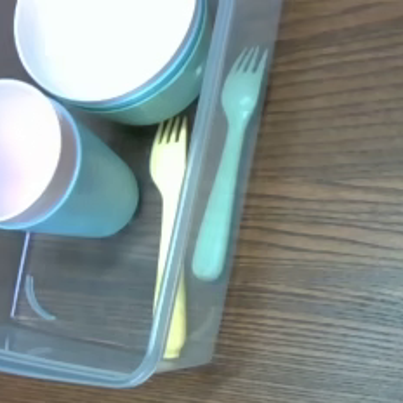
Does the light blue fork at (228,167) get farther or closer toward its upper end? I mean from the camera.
Farther
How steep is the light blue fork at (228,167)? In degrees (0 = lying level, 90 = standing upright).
2°
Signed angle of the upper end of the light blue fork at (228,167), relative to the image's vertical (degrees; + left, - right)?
-11
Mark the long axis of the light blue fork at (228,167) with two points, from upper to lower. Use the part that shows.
(252,45) and (206,280)
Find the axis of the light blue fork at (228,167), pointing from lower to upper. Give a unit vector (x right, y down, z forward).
(0.20, -0.97, 0.16)
